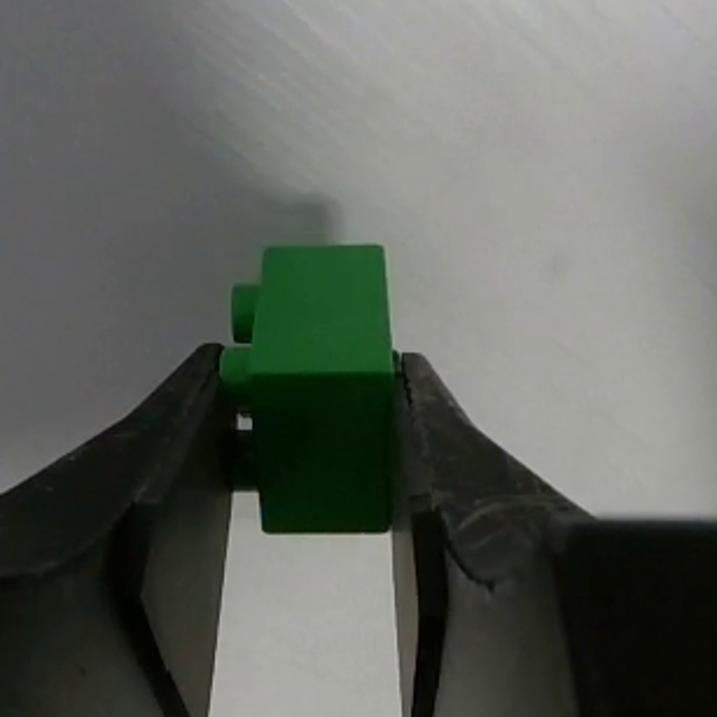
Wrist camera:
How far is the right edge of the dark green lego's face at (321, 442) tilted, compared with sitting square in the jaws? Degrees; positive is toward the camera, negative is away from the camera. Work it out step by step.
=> Normal (right, down, forward): x=0.01, y=0.58, z=-0.81
Line between the fingertips: x=1.00, y=0.00, z=0.00
Result: -1
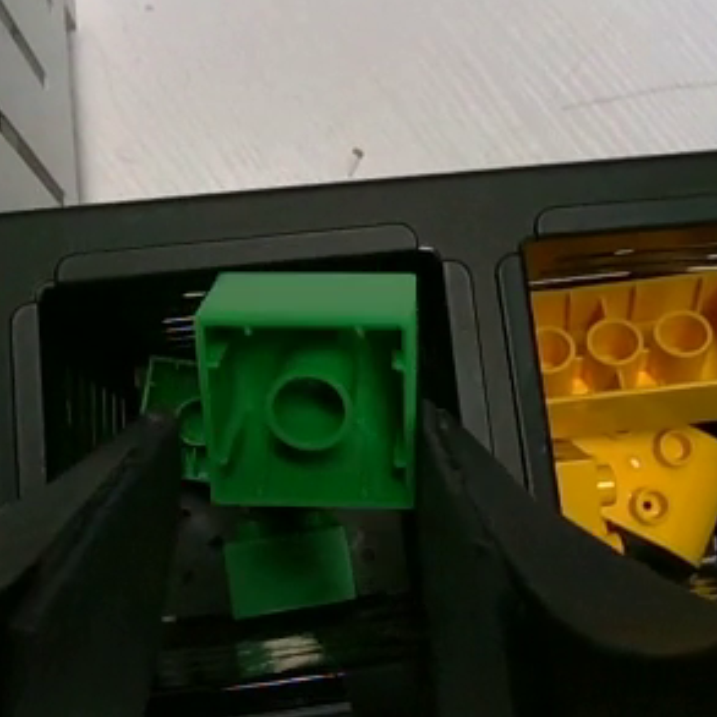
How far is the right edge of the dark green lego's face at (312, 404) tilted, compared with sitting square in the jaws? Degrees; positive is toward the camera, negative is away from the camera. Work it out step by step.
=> Normal (right, down, forward): x=-0.01, y=0.05, z=-1.00
Line between the fingertips: x=1.00, y=0.01, z=0.02
Result: 2
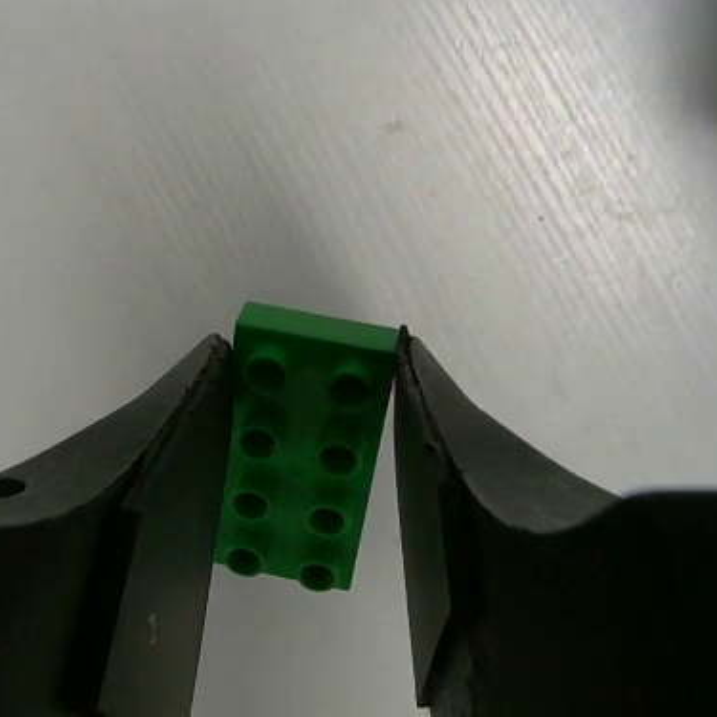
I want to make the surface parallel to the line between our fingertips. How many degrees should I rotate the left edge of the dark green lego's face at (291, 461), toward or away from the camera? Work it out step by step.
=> Normal (right, down, forward): x=-0.04, y=0.50, z=-0.87
Line between the fingertips: x=1.00, y=0.01, z=0.02
Result: turn it toward the camera by 3°
